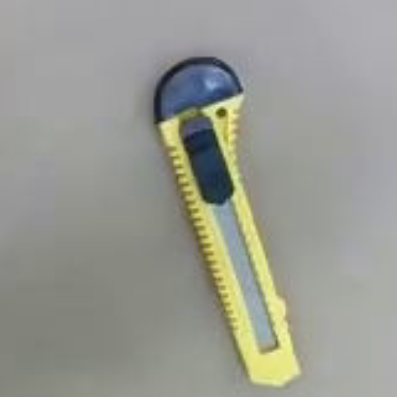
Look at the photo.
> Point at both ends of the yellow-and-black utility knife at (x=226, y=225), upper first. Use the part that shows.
(x=175, y=64) and (x=273, y=387)
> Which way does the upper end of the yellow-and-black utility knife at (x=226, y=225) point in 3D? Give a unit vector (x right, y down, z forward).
x=-0.29, y=-0.92, z=-0.27
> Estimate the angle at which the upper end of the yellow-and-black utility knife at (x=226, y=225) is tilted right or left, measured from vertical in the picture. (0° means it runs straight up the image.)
Left by 17 degrees.
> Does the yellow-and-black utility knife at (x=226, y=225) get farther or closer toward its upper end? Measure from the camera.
Closer.
